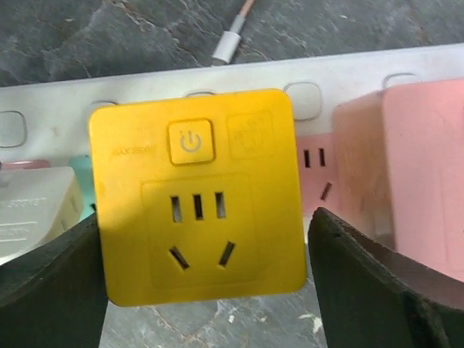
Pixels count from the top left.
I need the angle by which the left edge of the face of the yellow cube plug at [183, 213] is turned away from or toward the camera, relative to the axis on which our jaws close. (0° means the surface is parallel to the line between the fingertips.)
Away from the camera by 2°.
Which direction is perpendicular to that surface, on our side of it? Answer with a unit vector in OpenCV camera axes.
[0.01, 0.06, -1.00]
